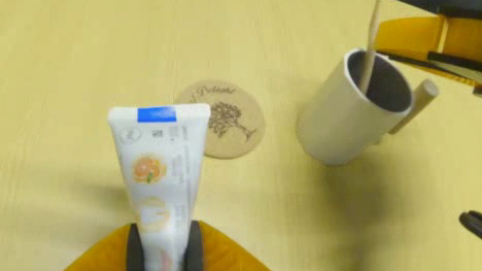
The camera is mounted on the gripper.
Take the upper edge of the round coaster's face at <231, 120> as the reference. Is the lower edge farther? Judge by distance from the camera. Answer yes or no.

No.

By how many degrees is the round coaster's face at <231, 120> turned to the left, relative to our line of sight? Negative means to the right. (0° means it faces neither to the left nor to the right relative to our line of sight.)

-21

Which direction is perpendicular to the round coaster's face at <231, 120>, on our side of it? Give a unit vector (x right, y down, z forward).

x=0.33, y=-0.47, z=-0.82

